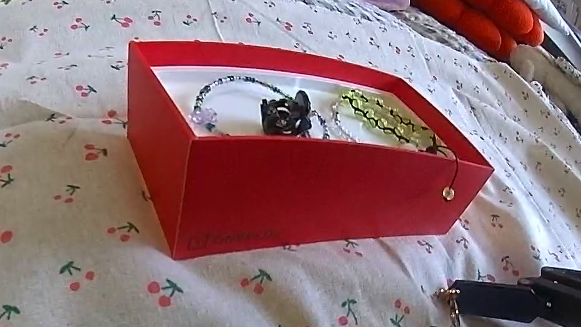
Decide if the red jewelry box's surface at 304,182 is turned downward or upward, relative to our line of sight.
down
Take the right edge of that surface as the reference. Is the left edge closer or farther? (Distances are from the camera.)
closer
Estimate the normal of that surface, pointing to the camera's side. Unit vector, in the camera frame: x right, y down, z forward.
(0.44, 0.59, -0.68)
